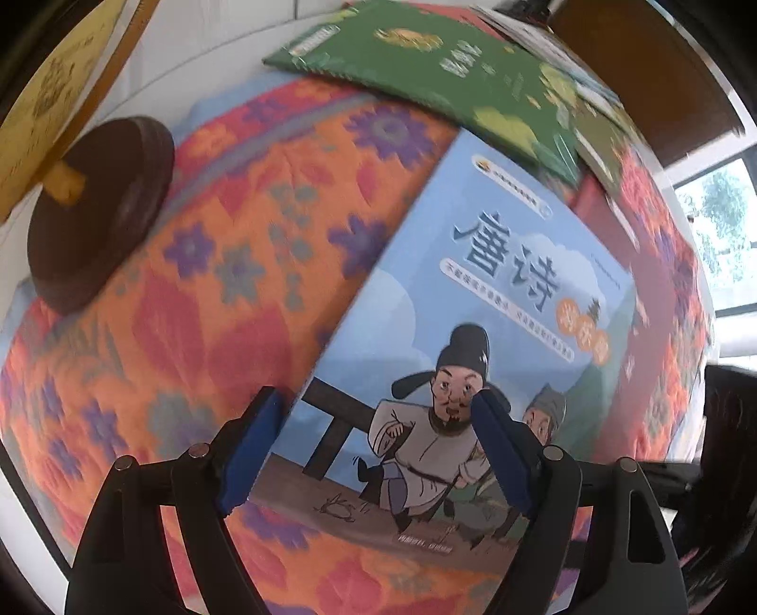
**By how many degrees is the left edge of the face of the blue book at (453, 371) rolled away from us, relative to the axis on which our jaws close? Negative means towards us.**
-8

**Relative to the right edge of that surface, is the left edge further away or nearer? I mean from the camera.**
nearer

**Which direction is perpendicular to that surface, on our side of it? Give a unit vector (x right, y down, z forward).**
x=0.16, y=-0.16, z=-0.97

